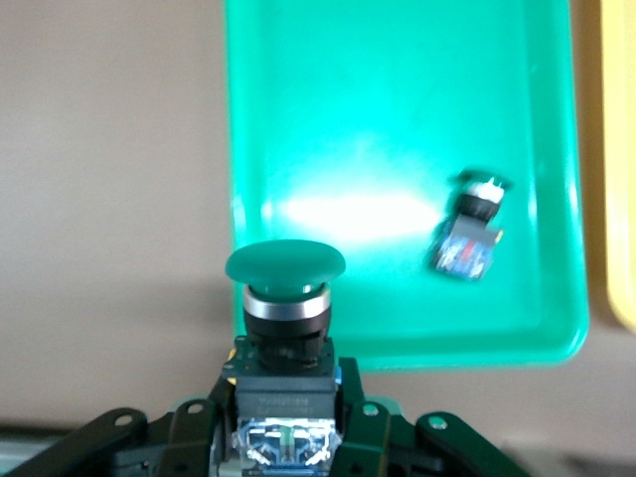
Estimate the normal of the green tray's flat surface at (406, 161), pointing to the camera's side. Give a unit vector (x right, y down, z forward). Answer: [-0.03, -0.03, -1.00]
